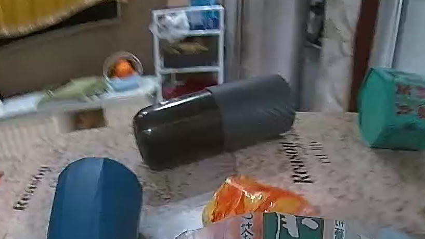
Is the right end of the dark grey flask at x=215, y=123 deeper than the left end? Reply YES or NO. YES
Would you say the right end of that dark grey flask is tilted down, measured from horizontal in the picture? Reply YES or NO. NO
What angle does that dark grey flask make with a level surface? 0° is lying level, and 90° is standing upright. 6 degrees.
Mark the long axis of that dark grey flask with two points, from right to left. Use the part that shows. x=293, y=101 and x=137, y=149
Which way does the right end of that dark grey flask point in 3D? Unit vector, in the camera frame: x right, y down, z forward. x=0.92, y=-0.27, z=0.29
